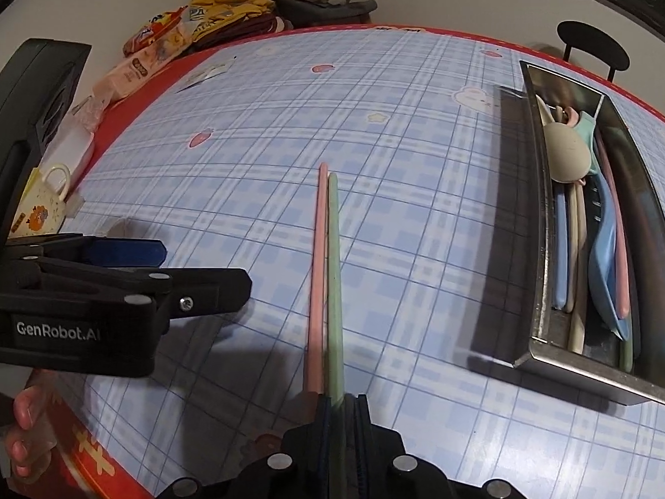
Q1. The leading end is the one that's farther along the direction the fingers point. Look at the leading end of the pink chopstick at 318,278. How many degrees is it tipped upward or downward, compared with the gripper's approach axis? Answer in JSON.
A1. {"direction": "up", "degrees": 55}

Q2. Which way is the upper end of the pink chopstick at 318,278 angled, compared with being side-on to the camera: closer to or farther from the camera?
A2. Farther

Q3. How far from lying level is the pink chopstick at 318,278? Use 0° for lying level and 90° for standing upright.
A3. 0 degrees

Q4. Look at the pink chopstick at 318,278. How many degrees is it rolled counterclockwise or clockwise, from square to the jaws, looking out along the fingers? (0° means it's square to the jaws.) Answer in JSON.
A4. {"direction": "none", "degrees": 0}

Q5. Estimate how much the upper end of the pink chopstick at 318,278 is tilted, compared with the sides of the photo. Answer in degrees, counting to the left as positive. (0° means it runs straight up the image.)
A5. -3

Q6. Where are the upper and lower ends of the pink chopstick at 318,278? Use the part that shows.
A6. 324,162 and 313,394

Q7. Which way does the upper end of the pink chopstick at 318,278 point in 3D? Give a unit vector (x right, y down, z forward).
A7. (0.02, -0.83, 0.56)

